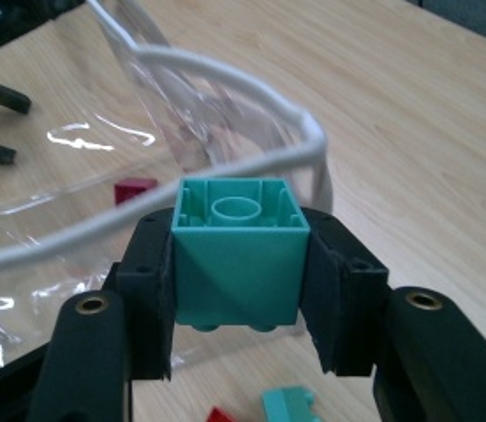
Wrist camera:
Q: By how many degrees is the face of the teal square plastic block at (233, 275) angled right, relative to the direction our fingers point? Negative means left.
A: -1
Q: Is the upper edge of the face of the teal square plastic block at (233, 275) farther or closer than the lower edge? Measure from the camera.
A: Closer.
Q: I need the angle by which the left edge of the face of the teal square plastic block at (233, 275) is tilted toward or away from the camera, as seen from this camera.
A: Toward by 3°.
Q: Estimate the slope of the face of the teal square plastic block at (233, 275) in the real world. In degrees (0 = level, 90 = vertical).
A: 48°.
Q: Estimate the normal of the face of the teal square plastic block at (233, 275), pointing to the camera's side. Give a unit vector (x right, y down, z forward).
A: x=0.08, y=0.30, z=-0.95
